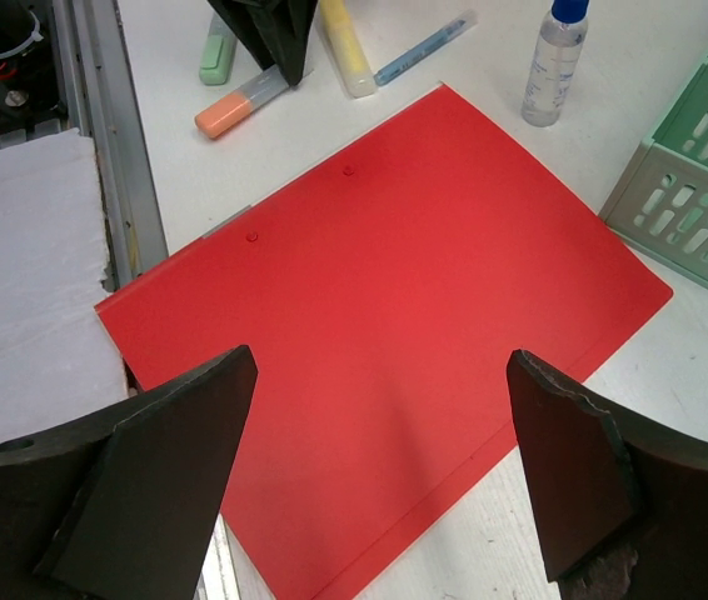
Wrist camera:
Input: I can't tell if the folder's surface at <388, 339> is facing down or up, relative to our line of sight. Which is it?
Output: Up
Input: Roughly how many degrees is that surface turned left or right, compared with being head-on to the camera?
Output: 1° left
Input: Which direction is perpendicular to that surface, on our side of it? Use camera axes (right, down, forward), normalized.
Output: [-0.08, -0.38, -0.92]
